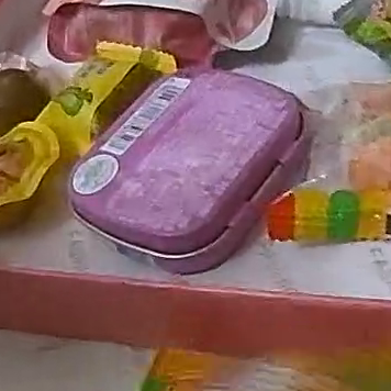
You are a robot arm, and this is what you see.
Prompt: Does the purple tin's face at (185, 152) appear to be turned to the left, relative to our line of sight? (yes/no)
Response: Yes.

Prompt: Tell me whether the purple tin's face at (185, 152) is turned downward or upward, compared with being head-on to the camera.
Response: Upward.

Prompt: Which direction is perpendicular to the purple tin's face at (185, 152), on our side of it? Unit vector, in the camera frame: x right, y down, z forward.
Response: (-0.20, -0.64, -0.74)

